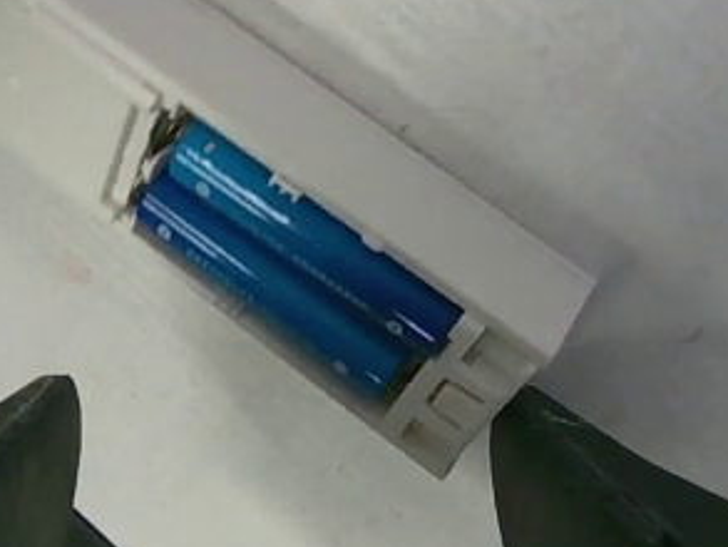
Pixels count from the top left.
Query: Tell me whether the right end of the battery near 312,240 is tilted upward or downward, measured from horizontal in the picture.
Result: down
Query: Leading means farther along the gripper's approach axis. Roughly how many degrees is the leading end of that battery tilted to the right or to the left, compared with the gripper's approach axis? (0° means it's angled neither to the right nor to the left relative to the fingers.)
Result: 57° left
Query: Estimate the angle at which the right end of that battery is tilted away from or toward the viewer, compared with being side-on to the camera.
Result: 7° toward
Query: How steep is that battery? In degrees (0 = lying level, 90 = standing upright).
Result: 1°
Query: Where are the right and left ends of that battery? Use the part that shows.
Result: 448,339 and 176,141
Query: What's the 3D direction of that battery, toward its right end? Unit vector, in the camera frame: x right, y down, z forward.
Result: x=0.81, y=0.59, z=-0.06
